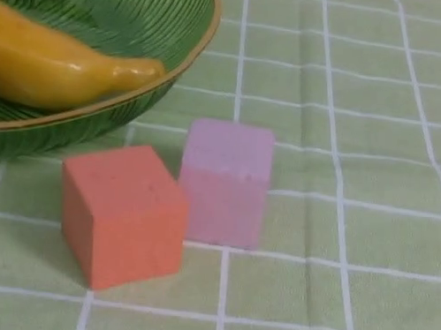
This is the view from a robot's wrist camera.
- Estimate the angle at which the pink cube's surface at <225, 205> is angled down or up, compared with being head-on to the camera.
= 36 deg down.
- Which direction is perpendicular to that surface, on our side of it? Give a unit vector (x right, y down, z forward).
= [-0.05, 0.54, -0.84]
